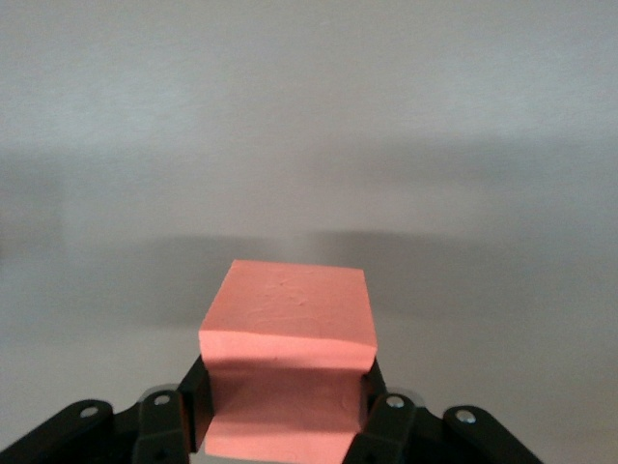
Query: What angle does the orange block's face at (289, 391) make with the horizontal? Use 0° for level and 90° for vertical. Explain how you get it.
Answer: Normal (right, down, forward): (-0.03, 0.29, -0.96)
Up: (0.01, 0.25, -0.97)
Result: 4°
